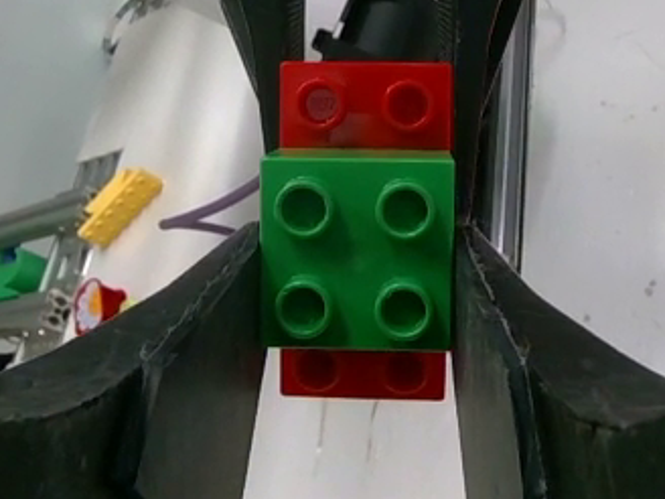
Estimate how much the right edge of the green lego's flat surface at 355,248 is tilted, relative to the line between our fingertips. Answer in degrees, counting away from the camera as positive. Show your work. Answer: Normal (right, down, forward): [-0.08, 0.14, -0.99]
Line between the fingertips: [1.00, 0.01, -0.08]
Result: 0
